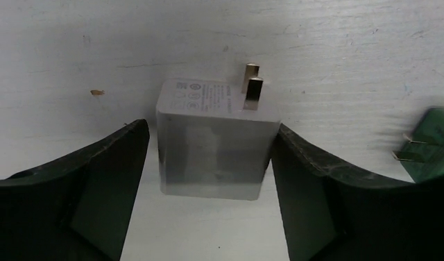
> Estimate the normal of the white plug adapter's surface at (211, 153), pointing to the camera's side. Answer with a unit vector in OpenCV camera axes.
[0.02, 0.63, -0.78]
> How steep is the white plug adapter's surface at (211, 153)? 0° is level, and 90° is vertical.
2°
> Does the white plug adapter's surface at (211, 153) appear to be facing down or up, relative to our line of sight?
down
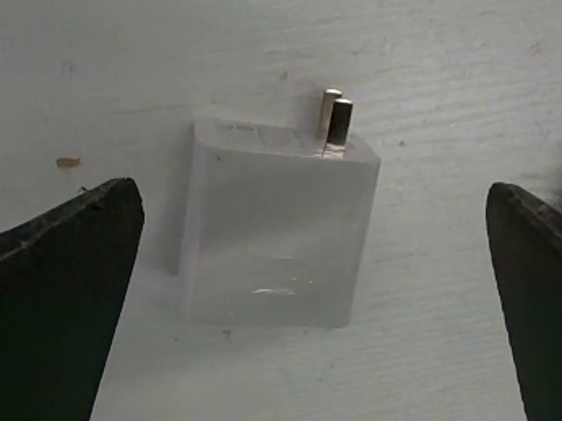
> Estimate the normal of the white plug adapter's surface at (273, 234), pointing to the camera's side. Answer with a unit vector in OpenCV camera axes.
[0.19, 0.43, -0.88]
